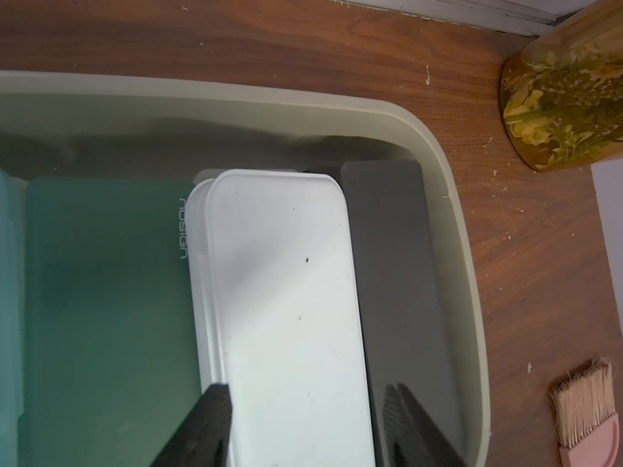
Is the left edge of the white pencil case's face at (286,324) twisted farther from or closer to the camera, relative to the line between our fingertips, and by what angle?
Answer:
closer to the camera by 29 deg
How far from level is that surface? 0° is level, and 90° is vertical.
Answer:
5 deg
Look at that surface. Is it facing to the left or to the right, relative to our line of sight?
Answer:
to the right
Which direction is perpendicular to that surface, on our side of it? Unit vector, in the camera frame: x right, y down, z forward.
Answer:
(0.50, -0.06, -0.86)
